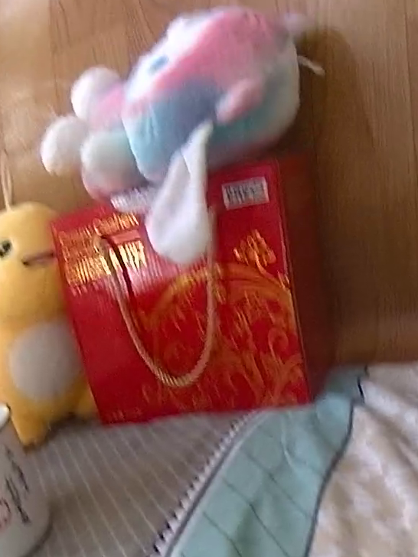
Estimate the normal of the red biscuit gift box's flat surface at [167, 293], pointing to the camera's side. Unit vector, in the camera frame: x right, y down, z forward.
(-0.37, 0.23, -0.90)

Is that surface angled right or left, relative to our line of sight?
Left

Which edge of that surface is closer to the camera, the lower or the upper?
Upper

